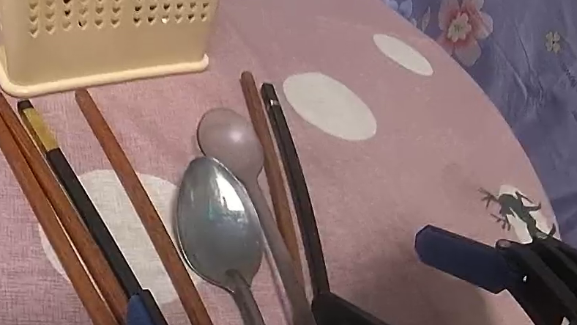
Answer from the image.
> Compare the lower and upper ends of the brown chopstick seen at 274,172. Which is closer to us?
Lower
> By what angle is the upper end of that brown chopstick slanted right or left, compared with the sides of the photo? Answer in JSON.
{"direction": "left", "degrees": 15}
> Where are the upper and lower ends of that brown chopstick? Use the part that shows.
243,71 and 296,275
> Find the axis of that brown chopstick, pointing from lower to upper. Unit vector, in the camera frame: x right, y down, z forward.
[-0.22, -0.70, 0.68]
